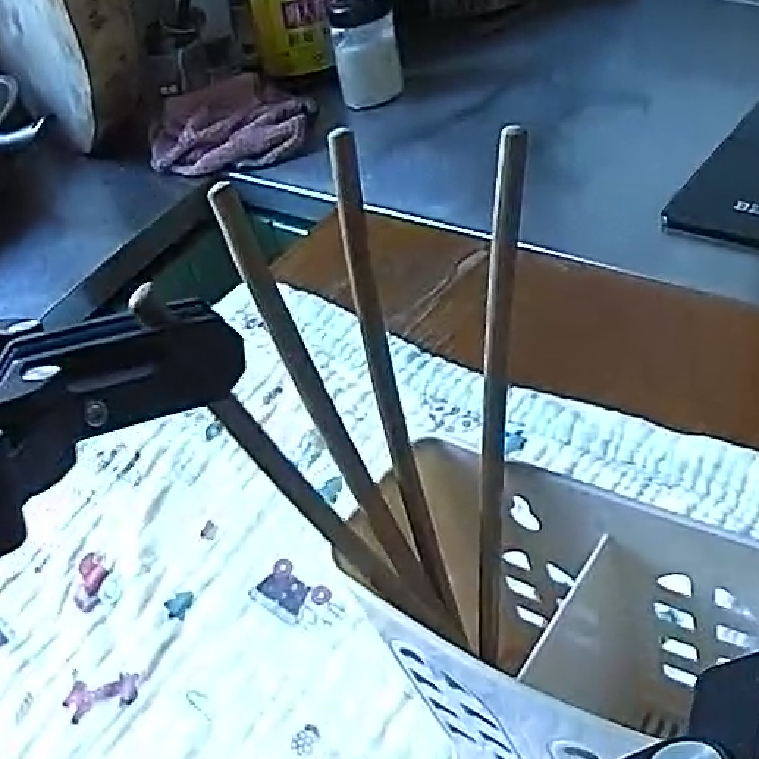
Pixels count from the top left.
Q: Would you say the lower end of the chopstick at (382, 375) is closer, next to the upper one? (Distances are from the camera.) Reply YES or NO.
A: NO
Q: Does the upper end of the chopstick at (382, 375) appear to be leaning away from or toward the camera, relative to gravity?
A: away
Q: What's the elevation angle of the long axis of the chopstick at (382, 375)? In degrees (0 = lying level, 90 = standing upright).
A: 68°
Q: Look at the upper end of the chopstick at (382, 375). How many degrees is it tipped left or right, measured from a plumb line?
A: 5° right
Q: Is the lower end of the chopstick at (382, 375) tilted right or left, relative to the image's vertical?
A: right
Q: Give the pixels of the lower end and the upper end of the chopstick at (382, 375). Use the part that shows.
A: (449, 618) and (338, 127)
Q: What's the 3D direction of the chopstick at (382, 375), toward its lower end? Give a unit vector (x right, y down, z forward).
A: x=0.22, y=0.93, z=0.28
